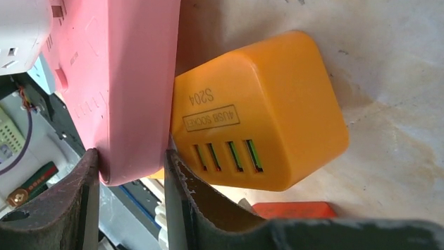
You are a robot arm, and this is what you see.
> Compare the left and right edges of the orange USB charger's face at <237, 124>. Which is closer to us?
The right edge
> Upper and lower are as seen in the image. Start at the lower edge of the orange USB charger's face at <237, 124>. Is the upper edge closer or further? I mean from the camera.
Closer
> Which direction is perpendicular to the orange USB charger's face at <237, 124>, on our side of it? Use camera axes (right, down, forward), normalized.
(-0.67, 0.33, -0.66)
